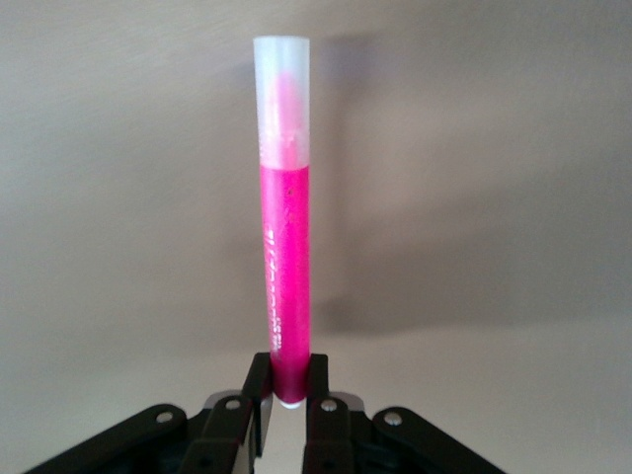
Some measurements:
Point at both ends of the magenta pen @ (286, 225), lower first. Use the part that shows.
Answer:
(293, 407) and (279, 36)
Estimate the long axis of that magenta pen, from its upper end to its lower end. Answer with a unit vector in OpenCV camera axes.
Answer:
x=0.00, y=0.92, z=0.38
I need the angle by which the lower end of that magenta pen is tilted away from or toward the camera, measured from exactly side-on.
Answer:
Away by 26 deg
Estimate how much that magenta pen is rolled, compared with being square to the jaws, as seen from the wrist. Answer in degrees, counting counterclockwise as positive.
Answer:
0
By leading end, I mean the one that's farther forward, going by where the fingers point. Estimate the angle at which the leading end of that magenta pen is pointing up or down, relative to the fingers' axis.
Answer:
Down by 74 deg
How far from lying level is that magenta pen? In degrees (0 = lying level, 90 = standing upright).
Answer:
5 deg
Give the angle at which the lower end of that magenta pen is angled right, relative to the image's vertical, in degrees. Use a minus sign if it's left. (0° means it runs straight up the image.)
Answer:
2
